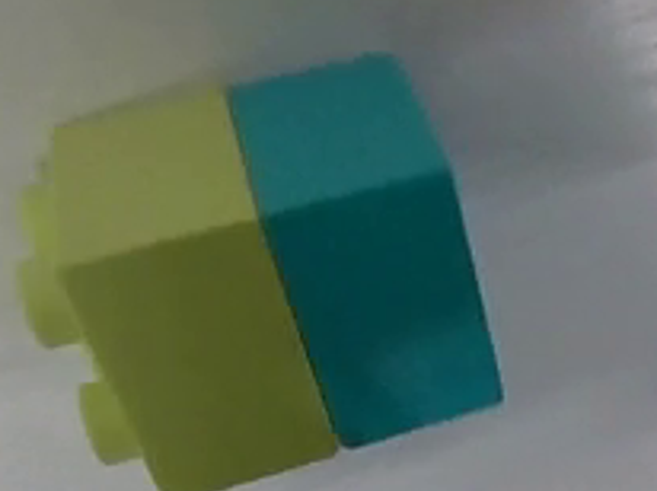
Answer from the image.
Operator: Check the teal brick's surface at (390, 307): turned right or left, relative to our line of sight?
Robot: Right.
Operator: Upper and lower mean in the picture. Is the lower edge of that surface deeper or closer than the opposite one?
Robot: Deeper.
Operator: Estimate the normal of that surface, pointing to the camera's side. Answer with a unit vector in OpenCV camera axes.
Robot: [0.16, 0.44, -0.89]
